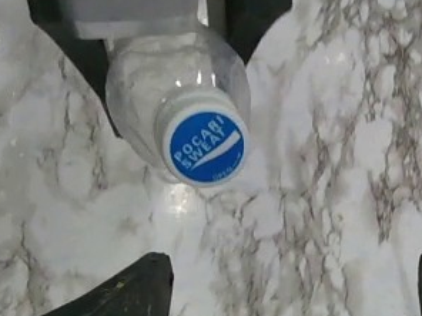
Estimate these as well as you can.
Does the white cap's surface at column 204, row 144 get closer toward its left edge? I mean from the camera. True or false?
True.
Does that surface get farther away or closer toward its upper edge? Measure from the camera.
Closer.
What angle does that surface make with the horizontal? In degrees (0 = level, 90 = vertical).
28 deg.
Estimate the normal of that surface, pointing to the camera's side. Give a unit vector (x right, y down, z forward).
(0.15, 0.32, -0.94)
